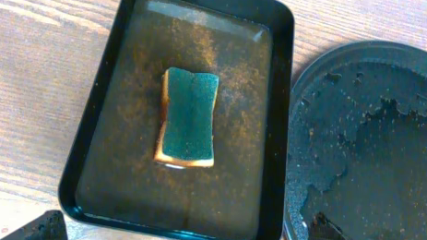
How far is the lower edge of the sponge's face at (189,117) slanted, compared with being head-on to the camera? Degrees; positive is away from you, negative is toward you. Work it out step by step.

Normal (right, down, forward): x=0.26, y=-0.34, z=-0.91
Result: -20

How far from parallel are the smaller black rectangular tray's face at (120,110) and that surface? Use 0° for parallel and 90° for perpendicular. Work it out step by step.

Normal (right, down, forward): x=0.27, y=-0.33, z=-0.90
Other normal: x=0.26, y=-0.34, z=-0.91
Result: 1°.

